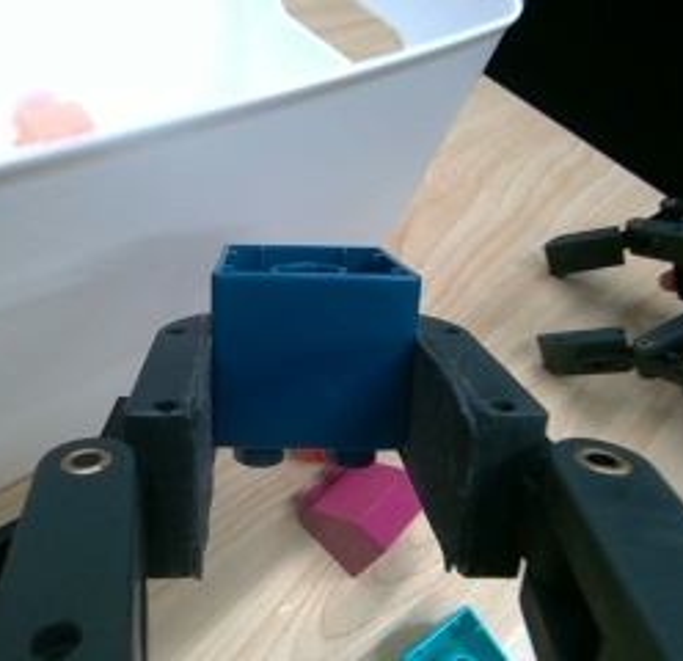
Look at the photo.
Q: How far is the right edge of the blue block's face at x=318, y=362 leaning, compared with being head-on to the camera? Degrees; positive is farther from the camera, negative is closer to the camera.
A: 5
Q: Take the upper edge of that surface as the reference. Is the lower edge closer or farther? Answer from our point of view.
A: farther
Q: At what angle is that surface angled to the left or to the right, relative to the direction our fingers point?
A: left by 2 deg
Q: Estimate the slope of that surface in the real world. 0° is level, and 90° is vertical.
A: 56 deg
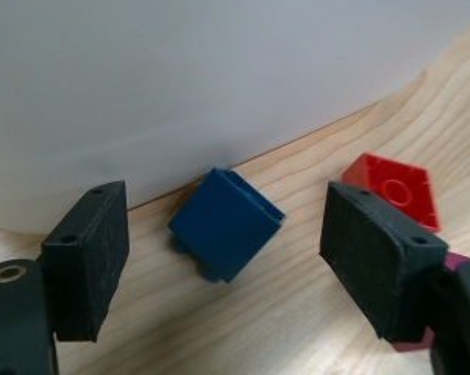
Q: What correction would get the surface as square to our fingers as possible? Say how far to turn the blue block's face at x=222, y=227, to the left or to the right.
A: turn it right by 17 deg
